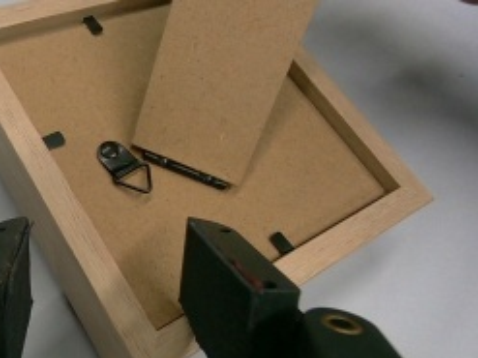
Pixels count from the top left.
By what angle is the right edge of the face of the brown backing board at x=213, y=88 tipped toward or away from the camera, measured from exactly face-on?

12° away

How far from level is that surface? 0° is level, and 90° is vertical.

40°

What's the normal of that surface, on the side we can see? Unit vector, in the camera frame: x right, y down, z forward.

[0.27, 0.08, -0.96]

